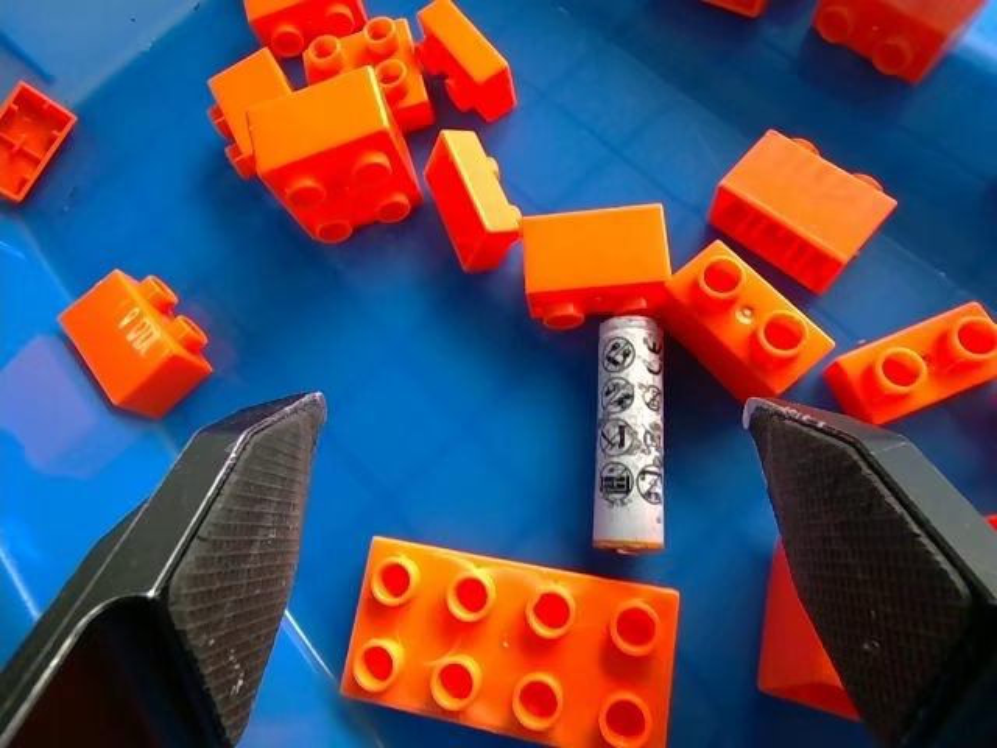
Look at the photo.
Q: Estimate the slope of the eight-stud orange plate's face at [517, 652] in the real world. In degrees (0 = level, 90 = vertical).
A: 1 degree
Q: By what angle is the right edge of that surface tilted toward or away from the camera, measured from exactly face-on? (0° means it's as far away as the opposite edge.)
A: 8 degrees toward
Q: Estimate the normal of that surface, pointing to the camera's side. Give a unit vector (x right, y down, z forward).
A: (-0.16, -0.29, -0.94)
